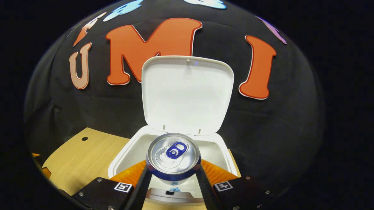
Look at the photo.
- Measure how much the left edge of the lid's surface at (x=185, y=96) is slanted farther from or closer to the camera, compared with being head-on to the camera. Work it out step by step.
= Normal (right, down, forward): [-0.07, 0.32, -0.94]
Result: Farther from the camera by 4°.
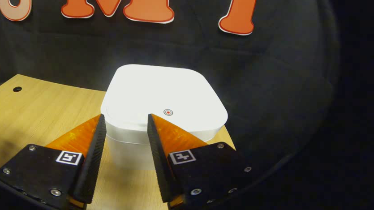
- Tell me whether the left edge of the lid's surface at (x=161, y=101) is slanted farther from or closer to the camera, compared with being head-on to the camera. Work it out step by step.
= Normal (right, down, forward): [0.28, -0.72, -0.63]
Result: Closer to the camera.
